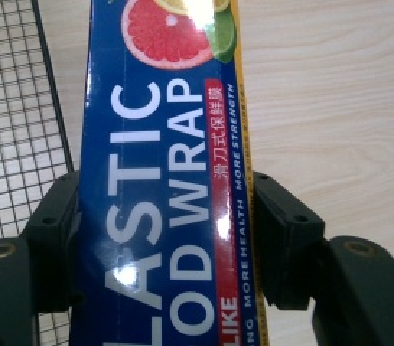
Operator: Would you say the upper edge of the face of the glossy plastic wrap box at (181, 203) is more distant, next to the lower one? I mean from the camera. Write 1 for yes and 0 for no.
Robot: 1
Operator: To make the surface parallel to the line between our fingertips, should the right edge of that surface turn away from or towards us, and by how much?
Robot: Turn it 5° away from us
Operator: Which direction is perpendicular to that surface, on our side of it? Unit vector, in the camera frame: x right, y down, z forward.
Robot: (0.11, -0.27, -0.96)
